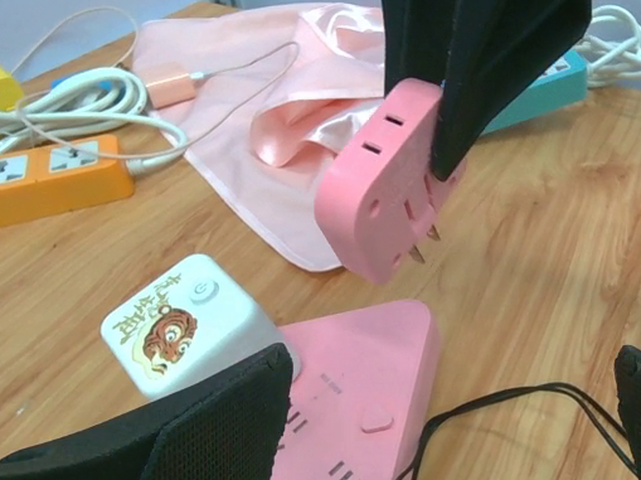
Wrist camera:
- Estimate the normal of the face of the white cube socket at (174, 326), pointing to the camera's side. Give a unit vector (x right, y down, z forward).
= x=-0.30, y=-0.65, z=-0.70
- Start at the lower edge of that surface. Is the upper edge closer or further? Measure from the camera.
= further
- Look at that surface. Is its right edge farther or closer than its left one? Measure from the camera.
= closer
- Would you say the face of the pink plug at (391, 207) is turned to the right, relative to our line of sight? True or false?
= true
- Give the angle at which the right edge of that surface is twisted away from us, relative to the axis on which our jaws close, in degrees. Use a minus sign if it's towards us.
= 58
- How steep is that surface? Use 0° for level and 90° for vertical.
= 87 deg
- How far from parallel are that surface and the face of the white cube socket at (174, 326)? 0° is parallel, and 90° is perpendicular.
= 85 deg
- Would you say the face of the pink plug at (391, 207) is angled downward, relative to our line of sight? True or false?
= true
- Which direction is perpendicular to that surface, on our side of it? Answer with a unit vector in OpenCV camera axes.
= x=0.73, y=0.40, z=-0.55
